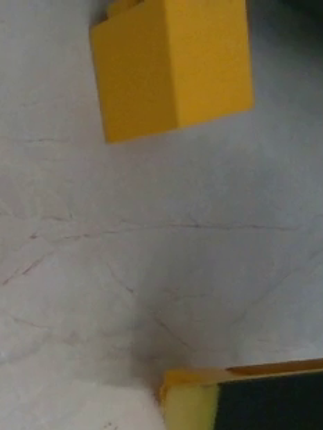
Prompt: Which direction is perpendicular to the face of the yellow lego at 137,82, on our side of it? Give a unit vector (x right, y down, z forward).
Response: (-0.67, 0.21, -0.71)

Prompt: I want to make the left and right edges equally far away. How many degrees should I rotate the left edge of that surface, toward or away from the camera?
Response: Turn it 45 deg toward the camera

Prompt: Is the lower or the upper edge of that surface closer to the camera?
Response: Upper

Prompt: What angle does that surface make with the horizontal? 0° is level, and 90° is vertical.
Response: 90 deg

